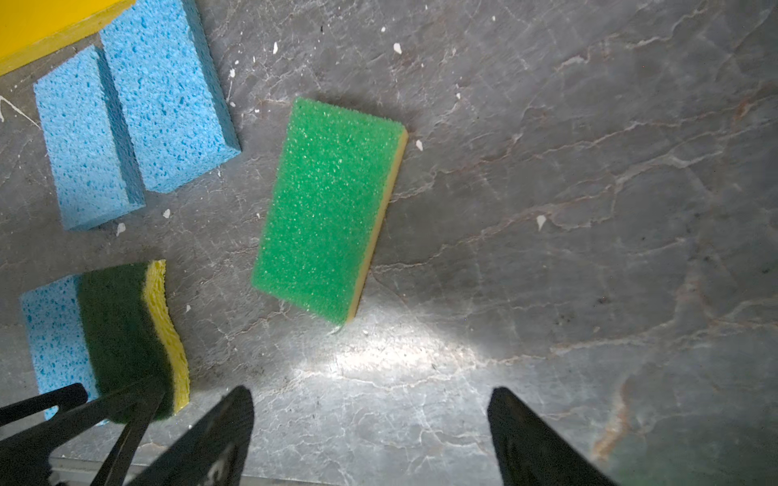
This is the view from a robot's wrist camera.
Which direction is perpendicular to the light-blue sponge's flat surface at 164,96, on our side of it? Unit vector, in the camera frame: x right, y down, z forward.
x=-0.19, y=0.05, z=-0.98

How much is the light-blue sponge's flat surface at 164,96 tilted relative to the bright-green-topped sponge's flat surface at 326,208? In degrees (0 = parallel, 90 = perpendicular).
1°

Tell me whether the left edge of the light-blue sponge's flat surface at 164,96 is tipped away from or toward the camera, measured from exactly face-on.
away

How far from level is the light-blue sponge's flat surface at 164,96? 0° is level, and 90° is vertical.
0°

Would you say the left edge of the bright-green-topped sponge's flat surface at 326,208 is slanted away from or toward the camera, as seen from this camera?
away

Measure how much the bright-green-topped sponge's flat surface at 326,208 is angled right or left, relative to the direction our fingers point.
left by 16°

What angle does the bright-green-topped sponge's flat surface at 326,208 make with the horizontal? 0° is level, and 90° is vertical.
1°

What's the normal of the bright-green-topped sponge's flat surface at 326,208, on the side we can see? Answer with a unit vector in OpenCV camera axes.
x=-0.18, y=0.05, z=-0.98

